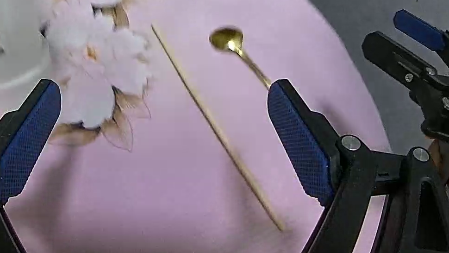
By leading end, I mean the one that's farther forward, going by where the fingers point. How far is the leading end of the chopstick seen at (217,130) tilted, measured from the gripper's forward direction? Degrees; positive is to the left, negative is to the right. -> 28
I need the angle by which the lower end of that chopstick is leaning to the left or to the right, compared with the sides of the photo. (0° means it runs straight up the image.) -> right by 33°
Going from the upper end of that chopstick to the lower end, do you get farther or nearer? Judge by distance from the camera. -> nearer
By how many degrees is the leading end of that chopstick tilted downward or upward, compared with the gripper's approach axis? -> up by 27°
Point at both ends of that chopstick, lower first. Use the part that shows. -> (283,230) and (151,26)
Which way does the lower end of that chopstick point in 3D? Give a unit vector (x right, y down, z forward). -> [0.53, 0.81, -0.25]
